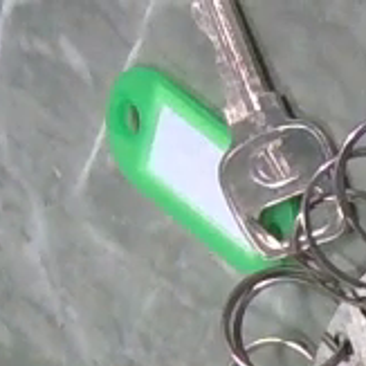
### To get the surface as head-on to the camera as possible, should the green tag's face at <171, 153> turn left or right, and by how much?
Turn it right by 55°

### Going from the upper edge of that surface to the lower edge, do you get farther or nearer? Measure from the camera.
Farther

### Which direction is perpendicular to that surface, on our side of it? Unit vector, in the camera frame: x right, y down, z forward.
x=-0.80, y=0.17, z=-0.58

